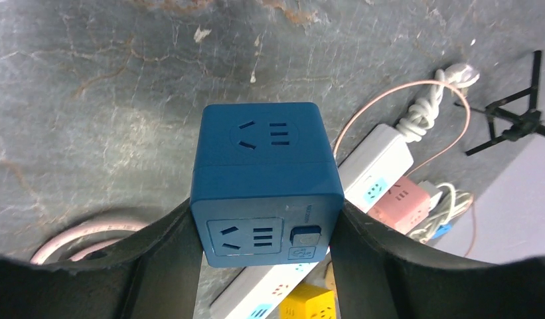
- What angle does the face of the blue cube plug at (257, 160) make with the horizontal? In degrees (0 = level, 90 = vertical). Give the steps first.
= Normal (right, down, forward): [0.02, -0.68, -0.73]
Up: [0.52, 0.54, -0.66]
Result: 82 degrees.
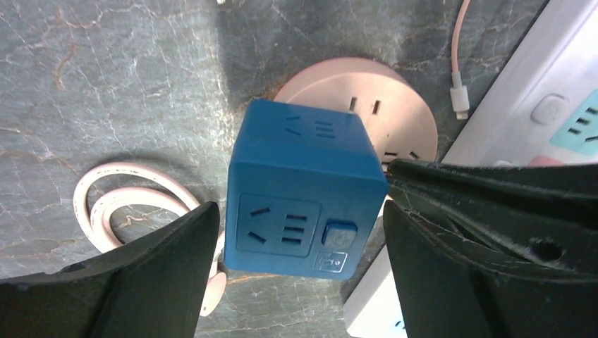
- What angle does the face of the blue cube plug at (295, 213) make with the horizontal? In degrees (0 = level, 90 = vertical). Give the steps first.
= Normal (right, down, forward): [0.02, 0.49, -0.87]
Up: [0.03, 0.55, -0.83]
Result: 4 degrees.
